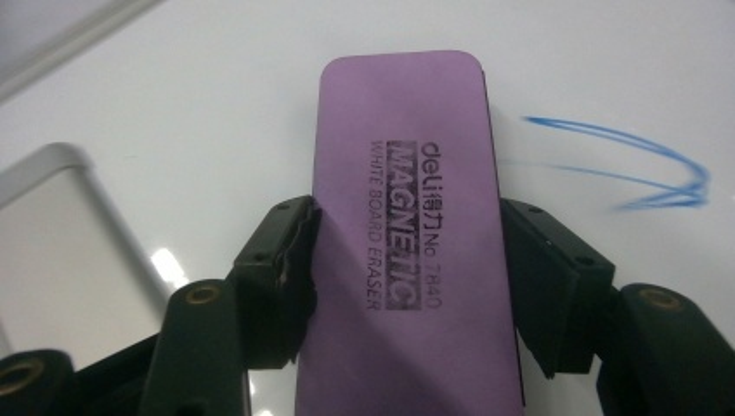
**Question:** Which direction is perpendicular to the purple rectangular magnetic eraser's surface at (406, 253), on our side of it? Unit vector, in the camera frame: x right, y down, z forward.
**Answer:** x=-0.08, y=-0.27, z=-0.96

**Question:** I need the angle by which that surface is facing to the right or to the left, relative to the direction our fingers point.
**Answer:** To the left by 6°

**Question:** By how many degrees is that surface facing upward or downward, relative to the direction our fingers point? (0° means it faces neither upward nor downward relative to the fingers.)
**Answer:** Upward by 34°

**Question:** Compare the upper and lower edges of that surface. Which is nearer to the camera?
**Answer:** The lower edge

